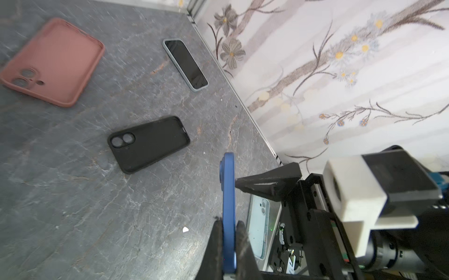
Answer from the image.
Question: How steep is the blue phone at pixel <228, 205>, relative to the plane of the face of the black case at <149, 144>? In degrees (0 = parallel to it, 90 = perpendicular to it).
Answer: 13 deg

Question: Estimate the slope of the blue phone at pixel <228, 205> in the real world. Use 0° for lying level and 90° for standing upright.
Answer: 11 deg

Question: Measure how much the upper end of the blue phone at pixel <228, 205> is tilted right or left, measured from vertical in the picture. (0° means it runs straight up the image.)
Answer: left by 2 deg

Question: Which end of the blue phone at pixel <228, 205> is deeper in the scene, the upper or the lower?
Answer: upper

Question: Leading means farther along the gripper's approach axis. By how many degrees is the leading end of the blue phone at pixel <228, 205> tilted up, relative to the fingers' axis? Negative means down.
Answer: 20

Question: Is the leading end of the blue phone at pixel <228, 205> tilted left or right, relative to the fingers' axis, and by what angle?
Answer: left by 1 deg

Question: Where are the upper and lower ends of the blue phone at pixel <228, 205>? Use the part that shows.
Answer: <227, 152> and <230, 273>

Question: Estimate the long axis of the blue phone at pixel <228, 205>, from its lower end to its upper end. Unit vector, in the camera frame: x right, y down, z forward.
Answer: [-0.01, -0.74, 0.67]

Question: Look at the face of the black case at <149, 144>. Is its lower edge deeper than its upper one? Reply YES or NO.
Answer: NO

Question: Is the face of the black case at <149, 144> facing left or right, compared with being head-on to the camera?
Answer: right

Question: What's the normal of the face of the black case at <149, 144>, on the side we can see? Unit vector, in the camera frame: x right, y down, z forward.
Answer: [0.67, -0.32, -0.67]

